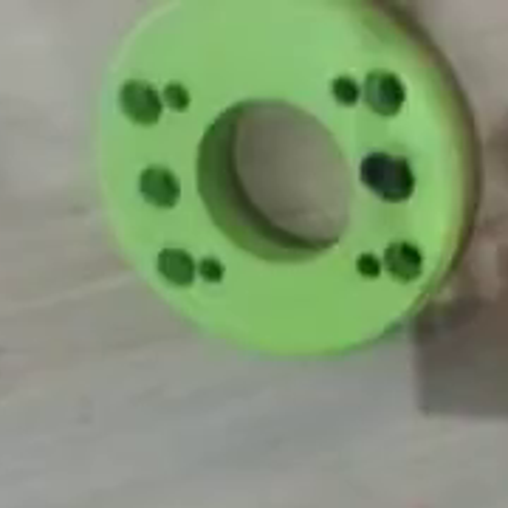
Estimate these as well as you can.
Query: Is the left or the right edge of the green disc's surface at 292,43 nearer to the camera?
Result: right
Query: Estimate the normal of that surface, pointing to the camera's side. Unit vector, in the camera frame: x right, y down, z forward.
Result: (-0.35, 0.26, -0.90)
